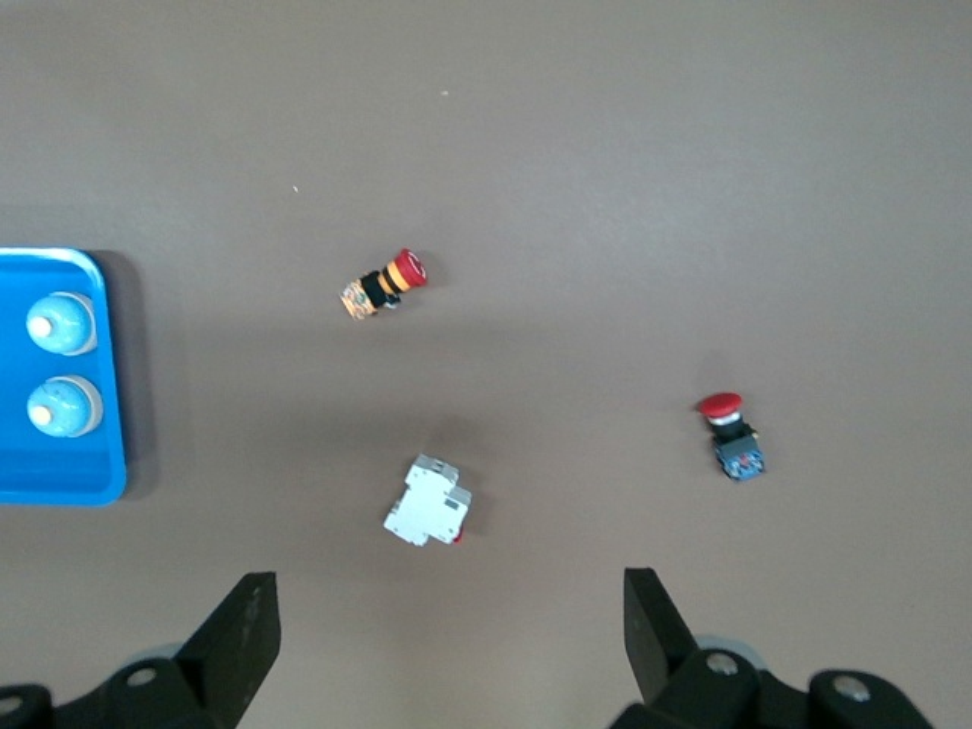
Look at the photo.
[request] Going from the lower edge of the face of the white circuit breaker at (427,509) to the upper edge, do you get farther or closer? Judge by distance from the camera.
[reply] closer
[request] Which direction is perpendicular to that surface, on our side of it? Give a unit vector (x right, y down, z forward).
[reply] [-0.05, 0.15, -0.99]
